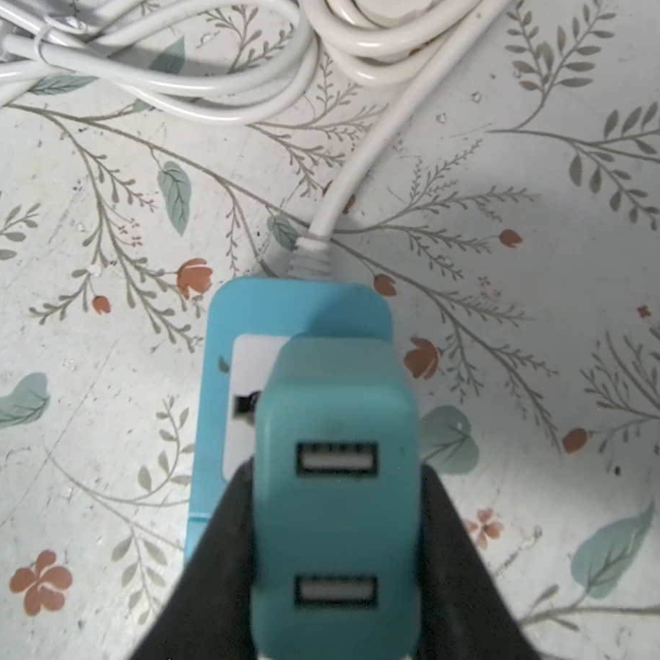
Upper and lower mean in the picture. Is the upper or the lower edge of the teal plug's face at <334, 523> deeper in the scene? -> Lower
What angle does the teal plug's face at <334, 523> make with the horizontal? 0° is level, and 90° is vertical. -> 6 deg
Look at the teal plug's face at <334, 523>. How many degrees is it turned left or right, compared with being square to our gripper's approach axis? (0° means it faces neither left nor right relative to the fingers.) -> 0 deg
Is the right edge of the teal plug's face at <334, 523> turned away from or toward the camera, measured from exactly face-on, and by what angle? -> 0 deg
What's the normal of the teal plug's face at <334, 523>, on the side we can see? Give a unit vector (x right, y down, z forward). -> [-0.01, 0.15, -0.99]
